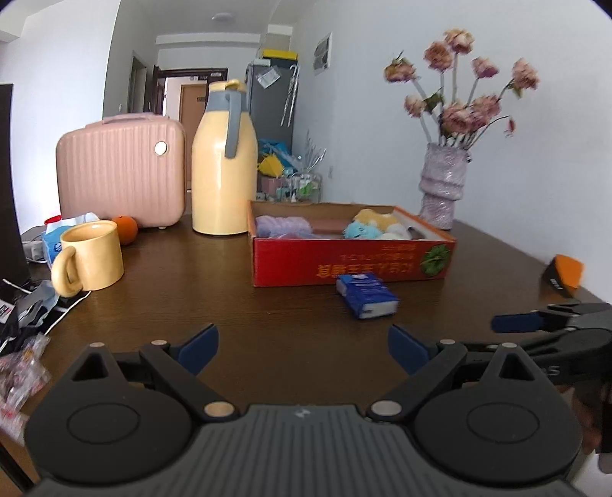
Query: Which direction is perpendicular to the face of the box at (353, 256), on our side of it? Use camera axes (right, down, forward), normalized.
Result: x=0.22, y=0.43, z=-0.88
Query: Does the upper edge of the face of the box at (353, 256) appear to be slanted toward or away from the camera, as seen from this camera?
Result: Toward the camera
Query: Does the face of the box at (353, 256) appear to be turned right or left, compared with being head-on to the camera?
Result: Right
